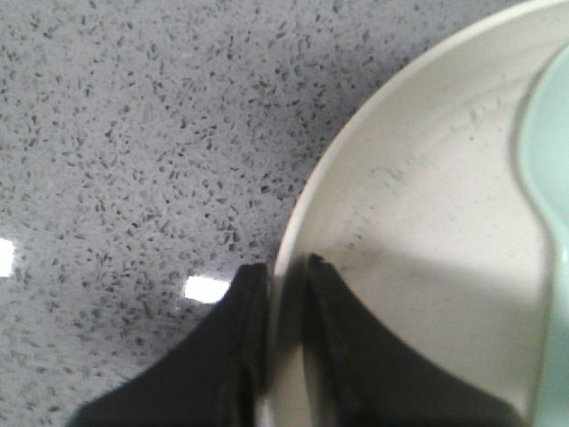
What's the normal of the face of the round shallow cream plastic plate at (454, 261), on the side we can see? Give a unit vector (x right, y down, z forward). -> x=-0.09, y=0.04, z=-1.00
